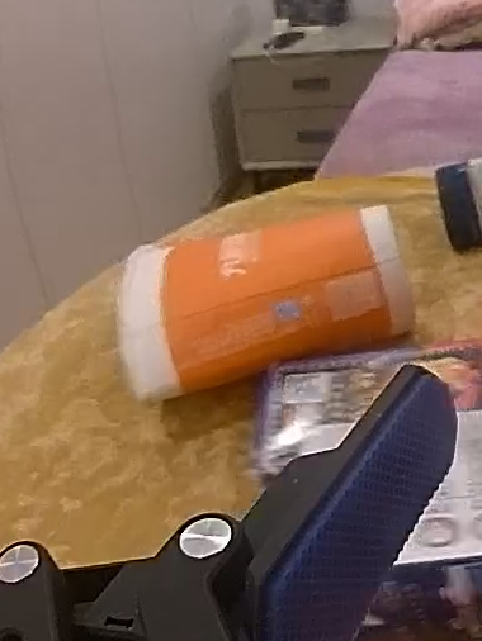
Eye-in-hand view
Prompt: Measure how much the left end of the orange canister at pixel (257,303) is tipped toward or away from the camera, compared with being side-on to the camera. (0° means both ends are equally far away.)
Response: away by 2°

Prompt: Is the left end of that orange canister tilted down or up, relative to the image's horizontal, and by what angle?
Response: down by 17°

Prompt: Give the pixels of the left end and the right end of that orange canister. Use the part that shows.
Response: (113,347) and (404,259)

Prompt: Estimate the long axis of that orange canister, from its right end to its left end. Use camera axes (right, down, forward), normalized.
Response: (-0.95, 0.29, 0.07)

